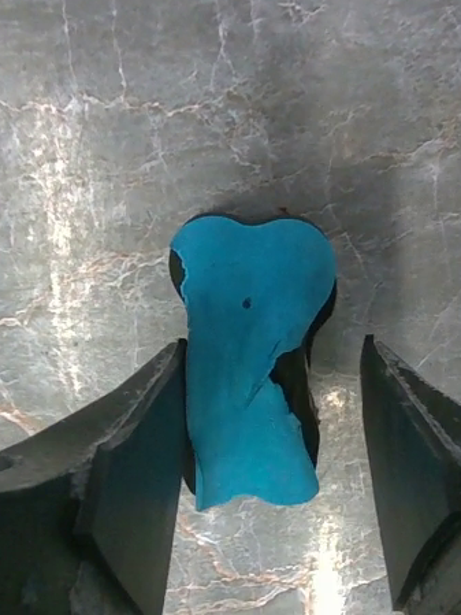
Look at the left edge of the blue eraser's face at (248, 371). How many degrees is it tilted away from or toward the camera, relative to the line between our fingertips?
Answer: 3° toward the camera
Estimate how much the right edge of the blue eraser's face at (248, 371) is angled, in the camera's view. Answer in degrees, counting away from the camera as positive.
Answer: -1
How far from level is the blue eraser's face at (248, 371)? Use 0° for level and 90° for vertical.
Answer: 19°
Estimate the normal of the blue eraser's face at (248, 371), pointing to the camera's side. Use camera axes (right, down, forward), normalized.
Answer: x=-0.04, y=-0.01, z=-1.00
